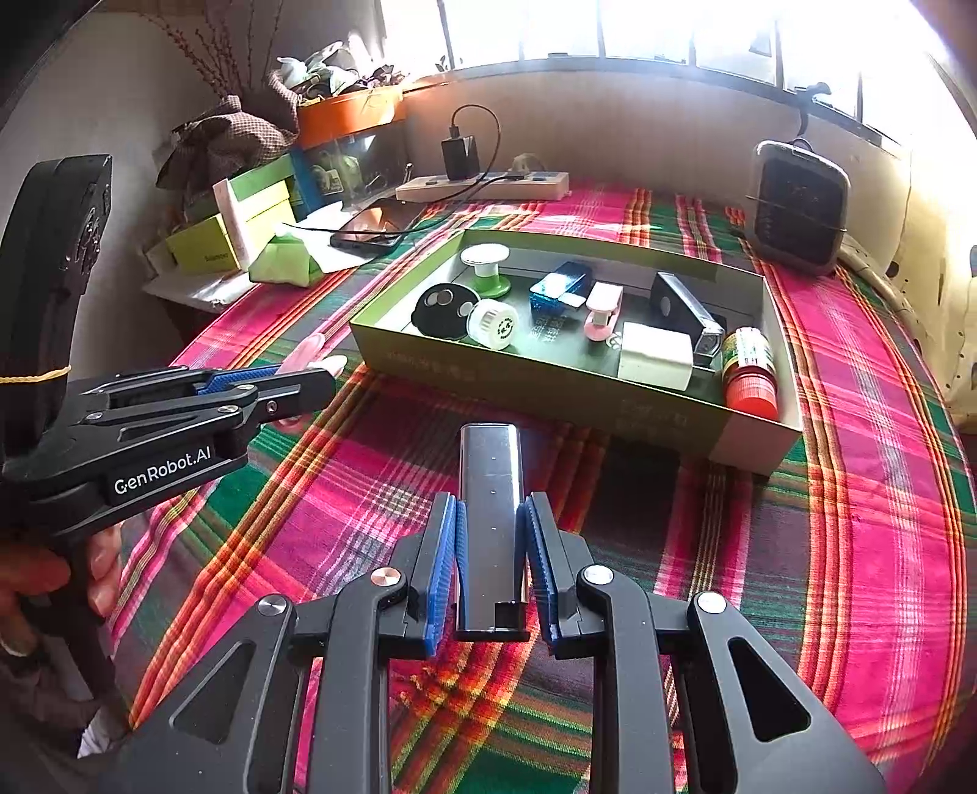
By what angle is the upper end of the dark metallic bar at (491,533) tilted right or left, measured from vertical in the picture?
Right by 1 deg

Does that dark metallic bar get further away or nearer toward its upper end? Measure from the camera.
Further away

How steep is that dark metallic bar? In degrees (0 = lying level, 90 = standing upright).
1 deg

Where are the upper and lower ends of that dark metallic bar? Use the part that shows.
(492,423) and (490,642)

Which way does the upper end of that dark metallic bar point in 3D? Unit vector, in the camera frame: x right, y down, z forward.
(0.01, -0.71, 0.71)

